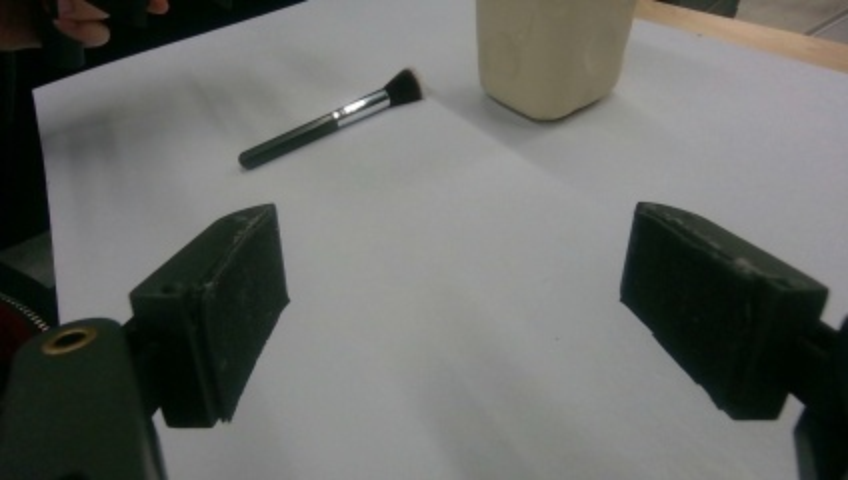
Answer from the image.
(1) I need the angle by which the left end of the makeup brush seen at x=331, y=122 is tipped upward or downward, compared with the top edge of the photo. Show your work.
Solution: Ends: left x=241, y=164; right x=418, y=81
Result: 25° downward.
